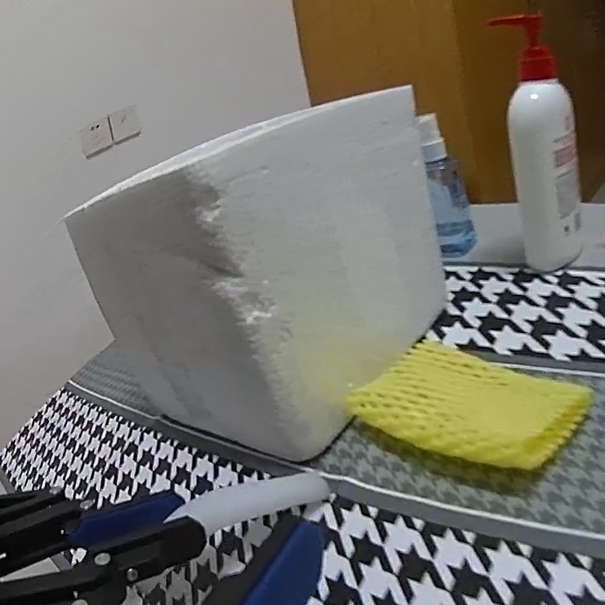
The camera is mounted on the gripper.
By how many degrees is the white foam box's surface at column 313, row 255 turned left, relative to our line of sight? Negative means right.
-46

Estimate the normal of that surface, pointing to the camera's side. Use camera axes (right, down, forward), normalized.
(0.70, 0.04, -0.71)

